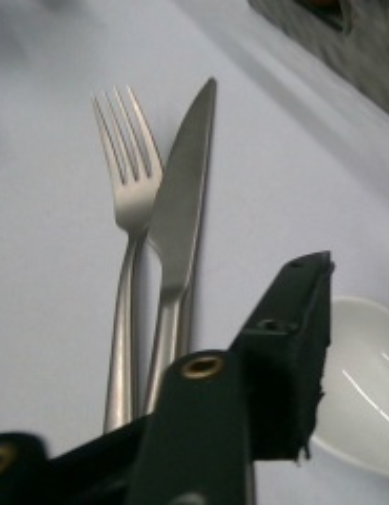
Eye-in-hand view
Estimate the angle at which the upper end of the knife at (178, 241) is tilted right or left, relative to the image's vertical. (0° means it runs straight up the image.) right by 6°
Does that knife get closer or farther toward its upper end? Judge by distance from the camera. farther
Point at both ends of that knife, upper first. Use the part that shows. (198, 75) and (160, 411)
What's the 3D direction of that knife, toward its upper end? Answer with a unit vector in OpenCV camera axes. [0.07, -0.85, 0.53]
